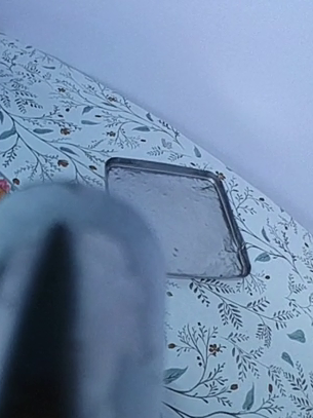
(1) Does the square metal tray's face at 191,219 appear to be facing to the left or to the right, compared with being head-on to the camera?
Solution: Right.
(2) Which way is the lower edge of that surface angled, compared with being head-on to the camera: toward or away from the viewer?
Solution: Toward.
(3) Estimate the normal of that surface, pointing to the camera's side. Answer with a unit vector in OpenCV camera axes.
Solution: x=0.34, y=-0.65, z=-0.68
